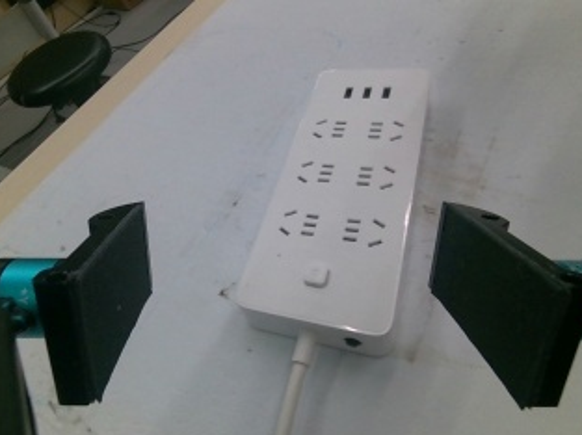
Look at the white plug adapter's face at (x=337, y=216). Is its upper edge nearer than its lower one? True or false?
false
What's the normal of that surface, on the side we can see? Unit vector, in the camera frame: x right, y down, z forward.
[-0.18, -0.59, -0.78]
